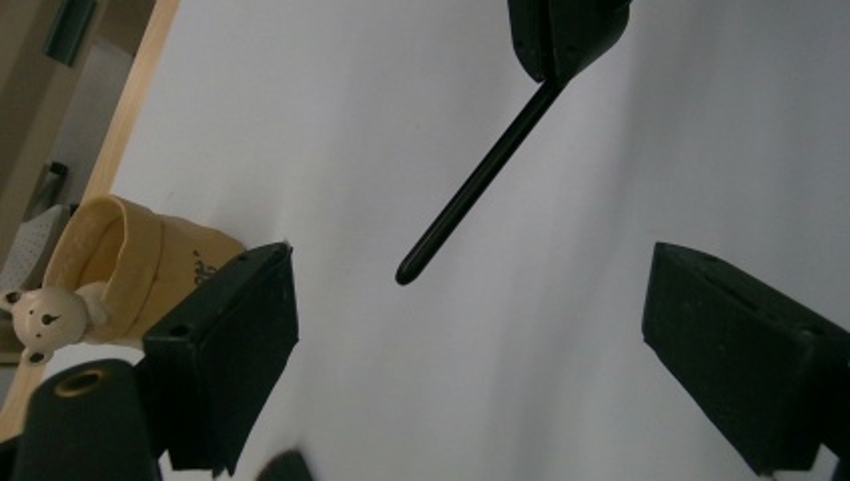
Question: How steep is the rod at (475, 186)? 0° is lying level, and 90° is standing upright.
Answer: 14°

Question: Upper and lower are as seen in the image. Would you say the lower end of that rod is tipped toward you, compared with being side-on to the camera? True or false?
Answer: True

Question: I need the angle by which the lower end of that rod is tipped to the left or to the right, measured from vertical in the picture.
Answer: 38° to the left

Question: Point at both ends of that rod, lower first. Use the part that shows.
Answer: (399, 283) and (557, 79)

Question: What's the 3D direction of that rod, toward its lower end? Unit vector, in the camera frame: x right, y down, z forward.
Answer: x=-0.60, y=0.78, z=-0.18

